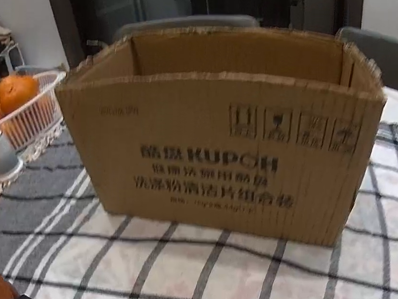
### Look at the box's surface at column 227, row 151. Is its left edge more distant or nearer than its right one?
More distant

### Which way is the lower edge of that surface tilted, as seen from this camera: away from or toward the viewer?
Away

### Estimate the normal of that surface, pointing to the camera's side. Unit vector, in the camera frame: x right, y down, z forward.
(-0.28, 0.59, -0.76)

